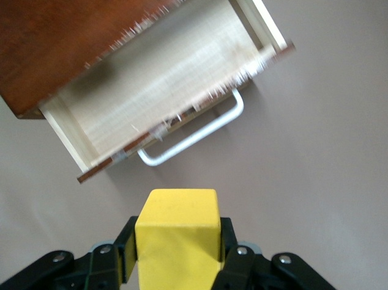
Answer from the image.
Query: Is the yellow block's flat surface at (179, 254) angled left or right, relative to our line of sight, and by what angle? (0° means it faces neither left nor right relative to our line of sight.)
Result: 6 degrees left
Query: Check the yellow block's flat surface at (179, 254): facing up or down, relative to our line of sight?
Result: down
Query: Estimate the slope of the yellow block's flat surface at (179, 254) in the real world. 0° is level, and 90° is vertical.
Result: 6 degrees
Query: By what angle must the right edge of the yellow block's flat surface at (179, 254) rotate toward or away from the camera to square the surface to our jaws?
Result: turn it 2 degrees away from the camera
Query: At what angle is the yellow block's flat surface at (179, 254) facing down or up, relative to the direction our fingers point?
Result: 4 degrees down
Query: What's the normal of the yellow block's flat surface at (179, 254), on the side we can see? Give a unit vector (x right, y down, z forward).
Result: [-0.03, 0.18, -0.98]
